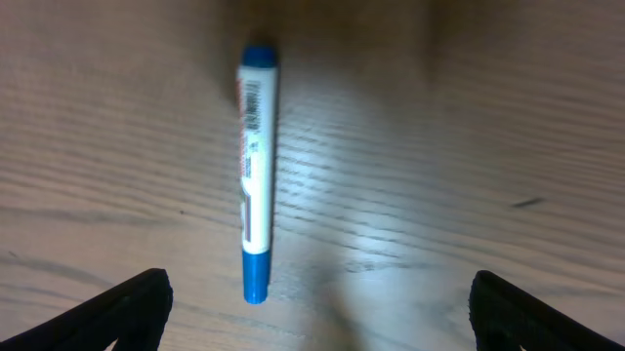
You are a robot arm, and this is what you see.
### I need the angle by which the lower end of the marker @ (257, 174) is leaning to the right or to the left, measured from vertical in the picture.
0 degrees

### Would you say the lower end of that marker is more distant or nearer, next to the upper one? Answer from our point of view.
more distant

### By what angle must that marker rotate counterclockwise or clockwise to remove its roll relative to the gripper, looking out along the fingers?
turn it counterclockwise by 4 degrees

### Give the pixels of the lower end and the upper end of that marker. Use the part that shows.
(257, 303) and (257, 45)

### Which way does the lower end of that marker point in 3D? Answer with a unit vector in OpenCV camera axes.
[-0.08, 0.90, 0.42]

